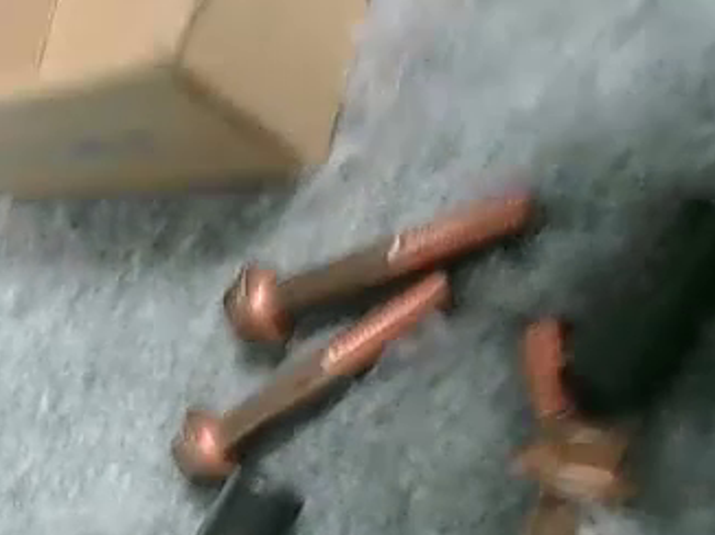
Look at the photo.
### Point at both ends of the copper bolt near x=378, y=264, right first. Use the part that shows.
x=533, y=203 and x=229, y=323

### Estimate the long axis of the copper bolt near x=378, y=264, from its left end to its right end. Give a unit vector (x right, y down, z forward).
x=0.81, y=-0.31, z=-0.49

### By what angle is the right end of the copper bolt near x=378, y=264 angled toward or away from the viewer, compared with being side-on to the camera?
Toward by 29 degrees

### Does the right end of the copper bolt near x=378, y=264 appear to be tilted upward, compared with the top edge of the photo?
Yep

